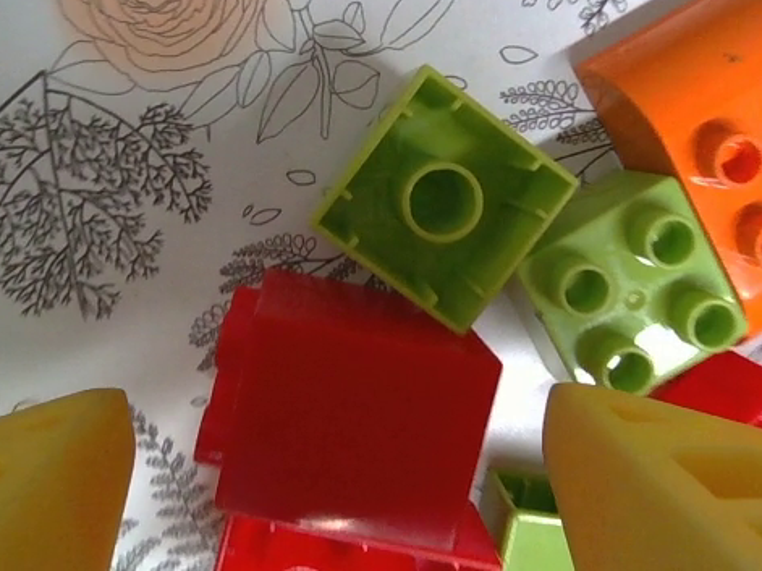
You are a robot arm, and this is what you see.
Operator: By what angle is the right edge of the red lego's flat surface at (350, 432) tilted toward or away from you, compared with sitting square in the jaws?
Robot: 3 degrees away
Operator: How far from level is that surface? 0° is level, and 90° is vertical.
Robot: 2 degrees
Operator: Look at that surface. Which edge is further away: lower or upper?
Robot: lower
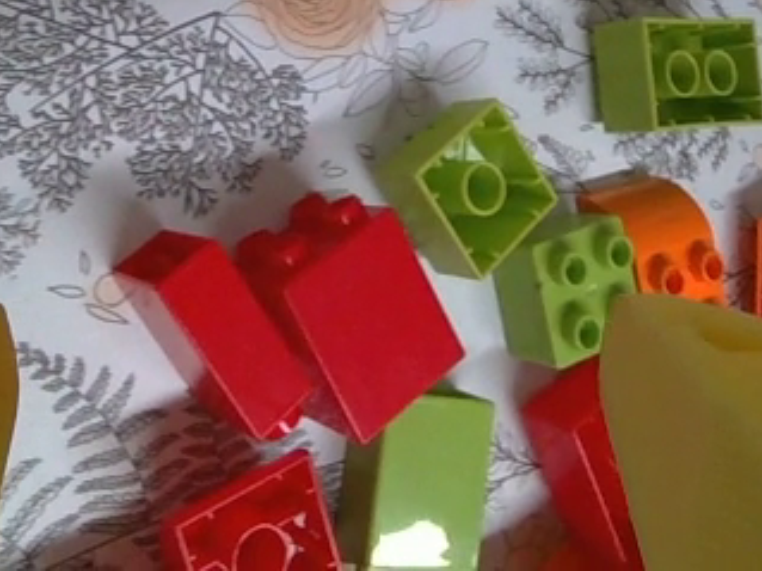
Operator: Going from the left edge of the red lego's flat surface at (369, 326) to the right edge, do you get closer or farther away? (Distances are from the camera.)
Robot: farther away
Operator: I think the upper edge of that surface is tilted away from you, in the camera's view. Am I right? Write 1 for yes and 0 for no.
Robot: 0
